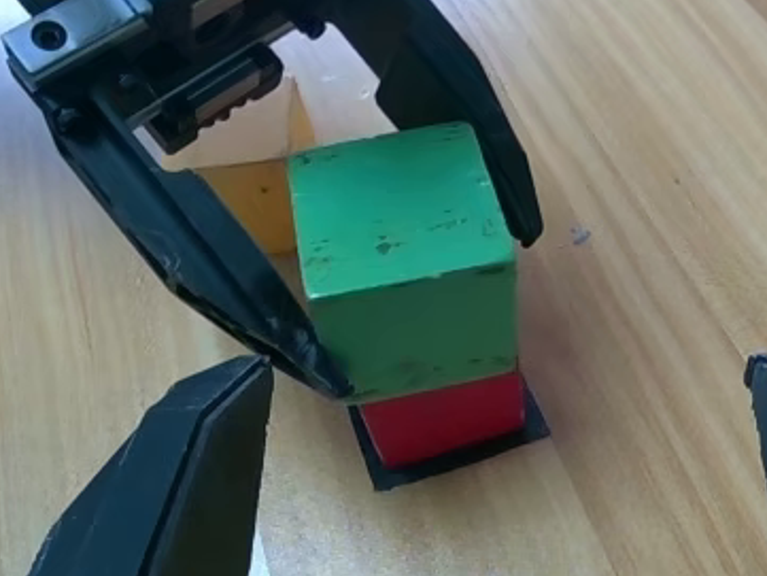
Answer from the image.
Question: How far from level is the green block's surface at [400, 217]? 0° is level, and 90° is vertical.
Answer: 3°

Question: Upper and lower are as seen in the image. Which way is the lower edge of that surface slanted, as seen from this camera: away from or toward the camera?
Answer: Toward the camera

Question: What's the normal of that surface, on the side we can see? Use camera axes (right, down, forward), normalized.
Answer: [-0.12, -0.59, -0.80]

